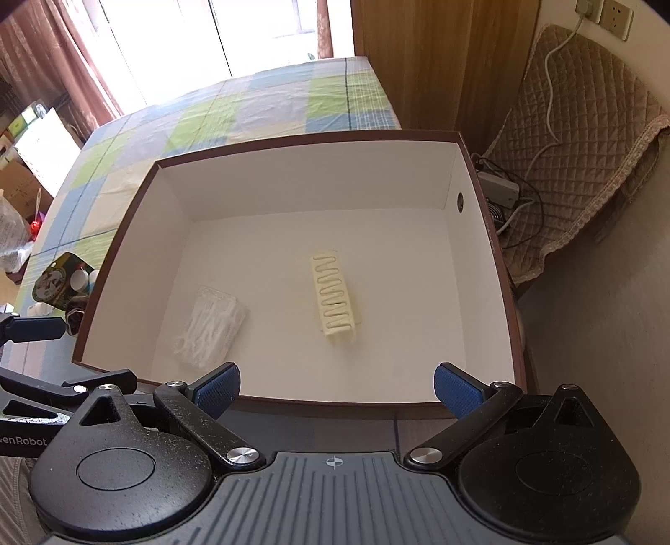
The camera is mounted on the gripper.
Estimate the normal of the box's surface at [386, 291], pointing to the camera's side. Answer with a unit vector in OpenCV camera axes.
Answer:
(-0.11, -0.49, -0.86)
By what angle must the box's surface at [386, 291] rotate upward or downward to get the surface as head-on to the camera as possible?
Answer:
turn it downward by 26 deg
